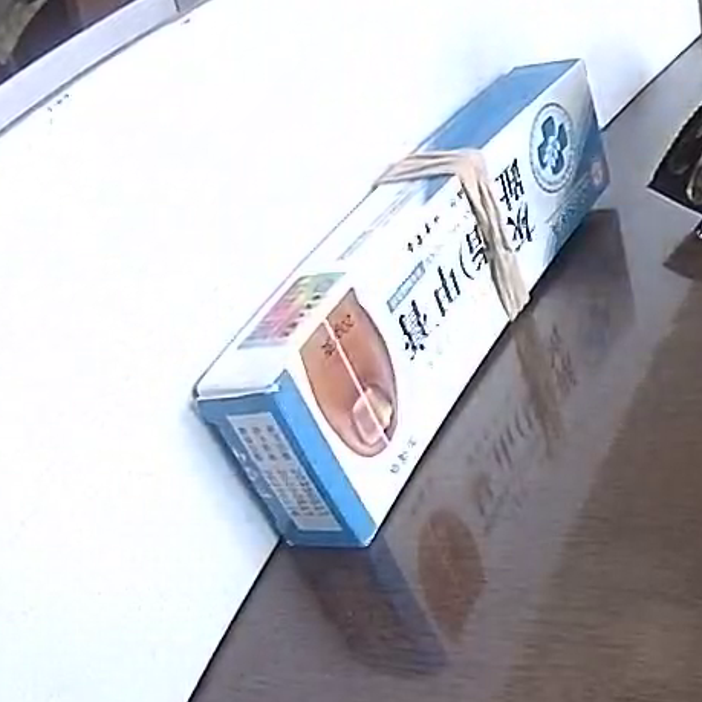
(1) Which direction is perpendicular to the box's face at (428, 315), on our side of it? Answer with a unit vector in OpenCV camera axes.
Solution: [0.75, -0.03, -0.66]
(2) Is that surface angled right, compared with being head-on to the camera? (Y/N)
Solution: Y
